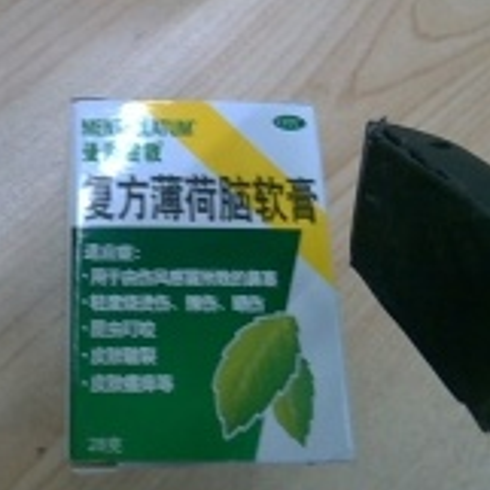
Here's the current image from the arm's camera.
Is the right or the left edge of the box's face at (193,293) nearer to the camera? The left edge
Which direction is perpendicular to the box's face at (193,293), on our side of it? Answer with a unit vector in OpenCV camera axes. [0.22, -0.12, -0.97]
